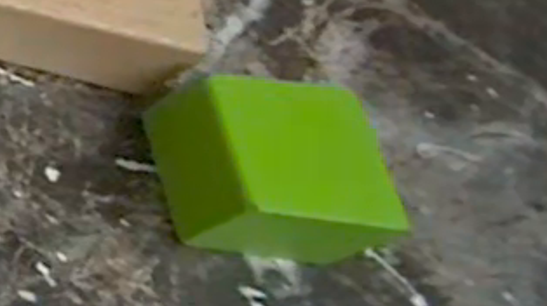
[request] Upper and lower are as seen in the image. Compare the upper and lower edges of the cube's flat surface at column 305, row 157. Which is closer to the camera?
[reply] The lower edge
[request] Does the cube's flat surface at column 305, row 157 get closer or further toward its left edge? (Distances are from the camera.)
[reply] Closer
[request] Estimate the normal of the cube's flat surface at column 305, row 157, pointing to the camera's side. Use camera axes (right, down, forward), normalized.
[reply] (0.50, -0.35, -0.80)
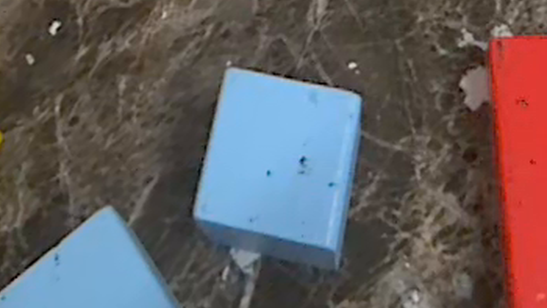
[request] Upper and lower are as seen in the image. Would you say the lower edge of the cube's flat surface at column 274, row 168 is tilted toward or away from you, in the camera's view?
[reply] Toward me
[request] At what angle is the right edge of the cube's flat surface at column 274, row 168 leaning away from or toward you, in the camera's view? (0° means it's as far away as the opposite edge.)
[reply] 4 deg toward me
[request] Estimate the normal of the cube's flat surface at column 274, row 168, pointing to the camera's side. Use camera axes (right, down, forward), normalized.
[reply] (-0.06, -0.22, -0.97)
